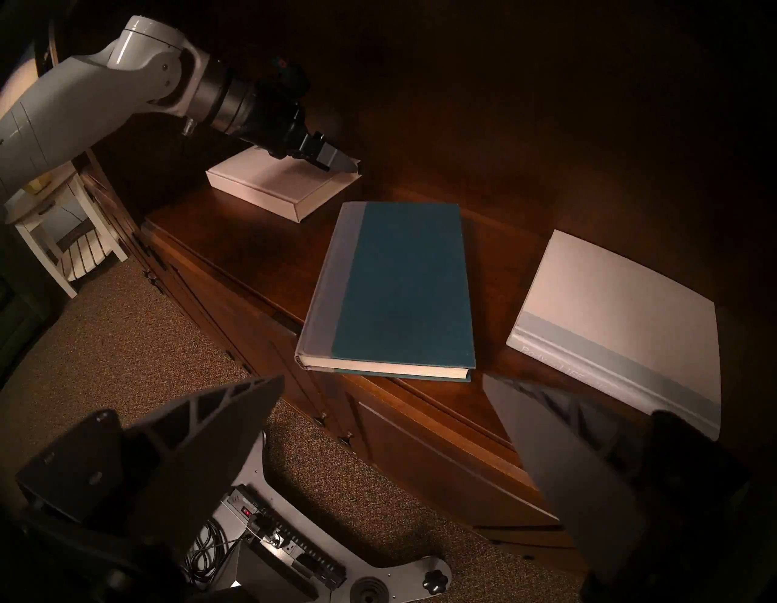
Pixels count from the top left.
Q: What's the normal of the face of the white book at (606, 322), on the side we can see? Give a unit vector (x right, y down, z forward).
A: (-0.02, -0.62, -0.79)
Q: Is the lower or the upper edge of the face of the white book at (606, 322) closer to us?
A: the lower edge
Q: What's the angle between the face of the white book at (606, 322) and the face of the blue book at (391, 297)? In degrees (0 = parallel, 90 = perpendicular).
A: 1 degree
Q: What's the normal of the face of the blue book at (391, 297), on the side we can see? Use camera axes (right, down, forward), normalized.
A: (-0.04, -0.62, -0.78)
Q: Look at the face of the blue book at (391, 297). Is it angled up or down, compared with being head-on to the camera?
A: up
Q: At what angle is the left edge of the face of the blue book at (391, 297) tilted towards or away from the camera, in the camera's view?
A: 2 degrees away from the camera
